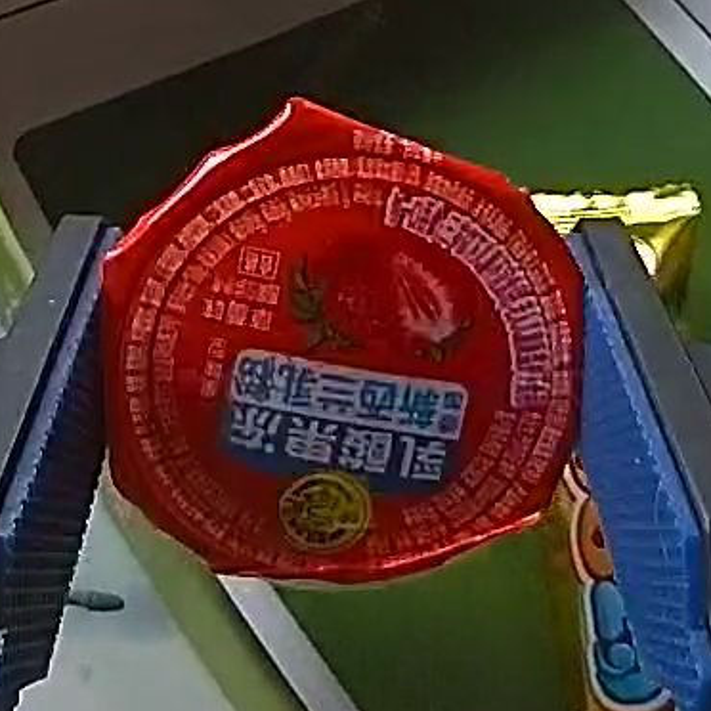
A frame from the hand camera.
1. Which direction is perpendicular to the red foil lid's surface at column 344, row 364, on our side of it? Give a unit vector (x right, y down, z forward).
[0.06, 0.16, -0.99]
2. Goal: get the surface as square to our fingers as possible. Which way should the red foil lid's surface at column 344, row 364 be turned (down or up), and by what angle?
turn it down by 26°
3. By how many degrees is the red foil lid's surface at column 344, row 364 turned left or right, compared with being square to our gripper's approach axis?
right by 2°
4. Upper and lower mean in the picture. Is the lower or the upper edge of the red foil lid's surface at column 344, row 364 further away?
the lower edge
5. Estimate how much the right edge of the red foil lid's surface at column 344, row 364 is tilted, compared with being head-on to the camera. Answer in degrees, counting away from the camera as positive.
3
